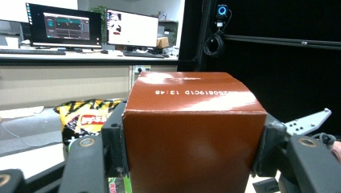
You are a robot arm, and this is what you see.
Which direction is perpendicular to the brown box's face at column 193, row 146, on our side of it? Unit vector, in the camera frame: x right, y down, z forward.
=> [0.04, 0.40, -0.91]
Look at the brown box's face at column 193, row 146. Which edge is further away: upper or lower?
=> lower
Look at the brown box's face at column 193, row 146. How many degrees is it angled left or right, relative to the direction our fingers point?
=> 2° right
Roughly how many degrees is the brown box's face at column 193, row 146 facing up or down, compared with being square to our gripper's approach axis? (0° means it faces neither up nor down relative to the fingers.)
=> 6° down
